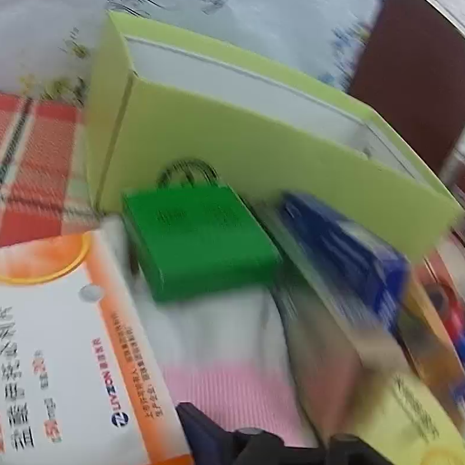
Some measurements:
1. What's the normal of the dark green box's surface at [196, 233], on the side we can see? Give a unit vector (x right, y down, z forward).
x=0.17, y=-0.79, z=-0.59
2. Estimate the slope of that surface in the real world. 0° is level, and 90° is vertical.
16°.
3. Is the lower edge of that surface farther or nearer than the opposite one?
Nearer.
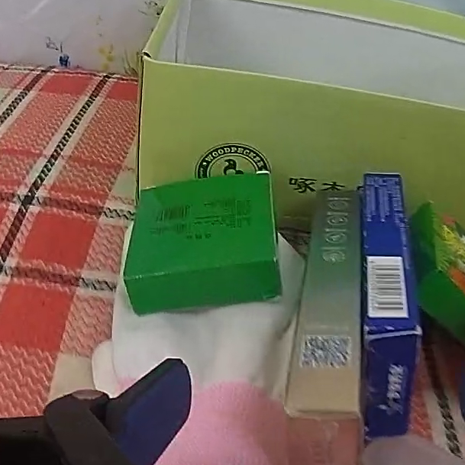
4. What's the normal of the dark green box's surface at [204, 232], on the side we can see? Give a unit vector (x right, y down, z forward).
x=-0.16, y=-0.77, z=-0.61
